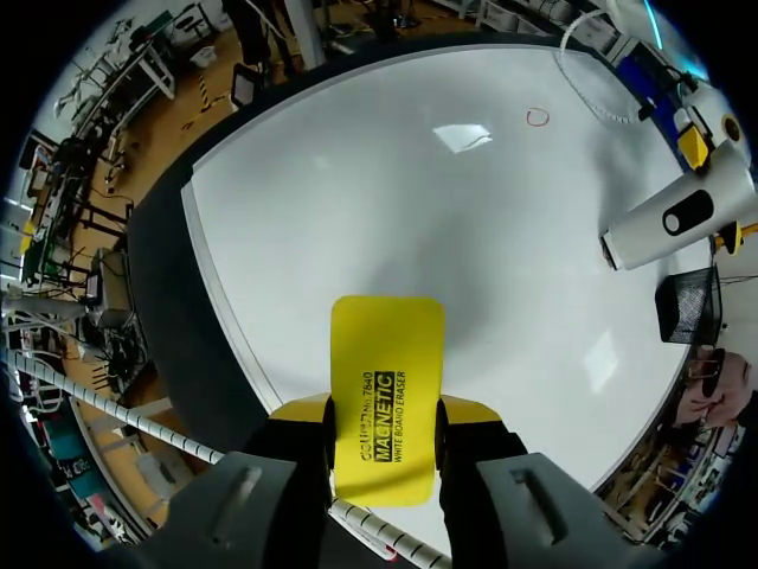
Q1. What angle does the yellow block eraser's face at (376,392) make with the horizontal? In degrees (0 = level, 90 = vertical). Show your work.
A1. Normal (right, down, forward): [-0.02, -0.17, -0.99]
Up: [-0.05, -0.12, -0.99]
Result: 3°

